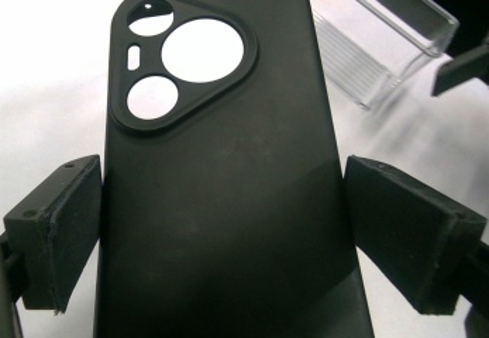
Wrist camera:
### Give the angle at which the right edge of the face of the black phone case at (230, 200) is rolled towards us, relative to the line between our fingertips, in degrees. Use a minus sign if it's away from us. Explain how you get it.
Normal (right, down, forward): [0.12, -0.32, -0.94]
Line between the fingertips: [0.98, 0.01, 0.17]
Result: 3

